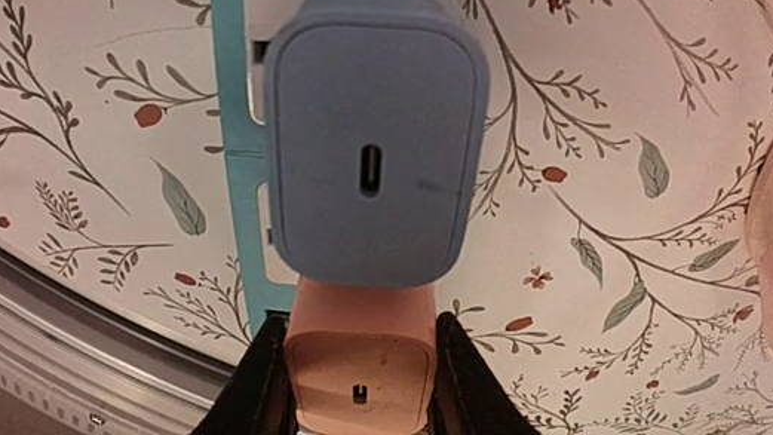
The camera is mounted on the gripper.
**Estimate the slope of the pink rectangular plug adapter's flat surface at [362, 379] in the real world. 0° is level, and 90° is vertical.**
6°

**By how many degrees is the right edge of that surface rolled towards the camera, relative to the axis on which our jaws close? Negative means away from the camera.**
4

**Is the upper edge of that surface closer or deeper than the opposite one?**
Closer

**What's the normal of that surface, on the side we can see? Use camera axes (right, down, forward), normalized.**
x=-0.01, y=0.53, z=-0.85

